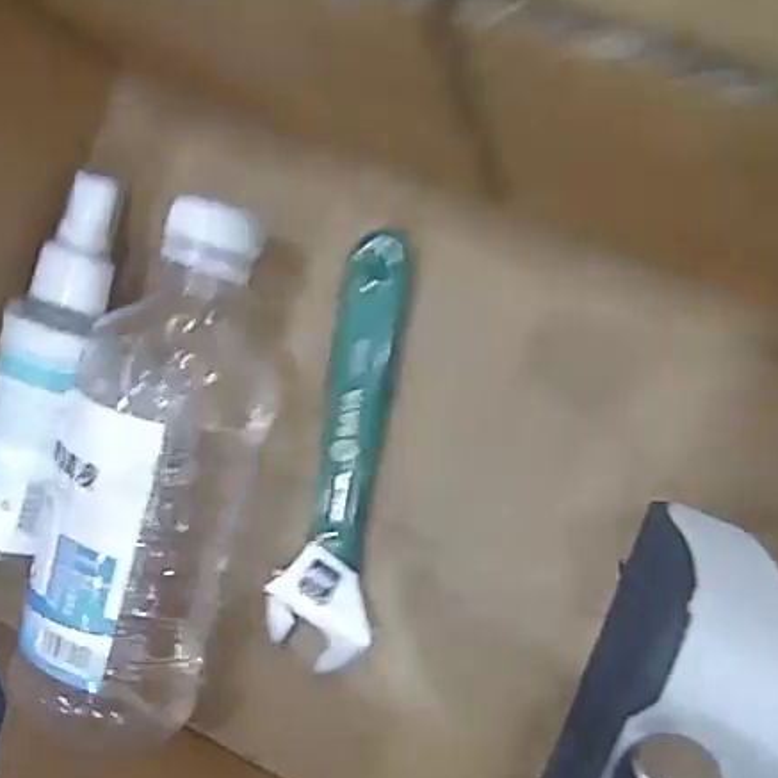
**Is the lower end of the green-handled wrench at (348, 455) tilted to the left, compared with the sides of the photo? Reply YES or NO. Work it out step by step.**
Ends: lower (309, 670); upper (387, 230)
Result: YES

